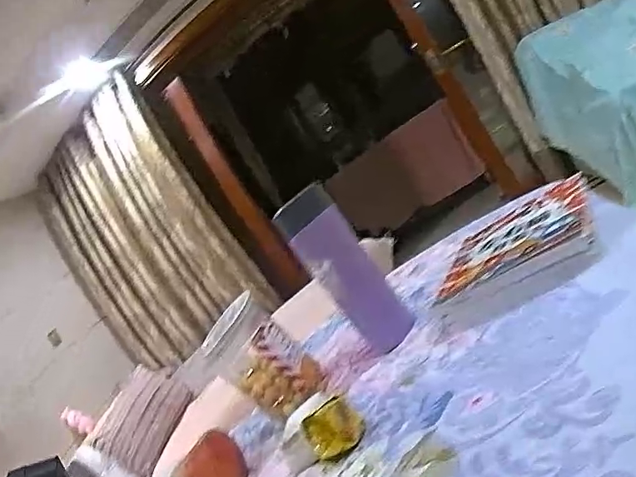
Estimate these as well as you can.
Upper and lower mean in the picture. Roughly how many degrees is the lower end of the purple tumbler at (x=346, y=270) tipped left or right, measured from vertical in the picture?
37 degrees right.
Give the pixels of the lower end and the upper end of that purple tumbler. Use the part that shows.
(x=401, y=342) and (x=294, y=197)
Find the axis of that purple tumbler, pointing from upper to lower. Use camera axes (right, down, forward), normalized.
[0.61, 0.79, 0.02]
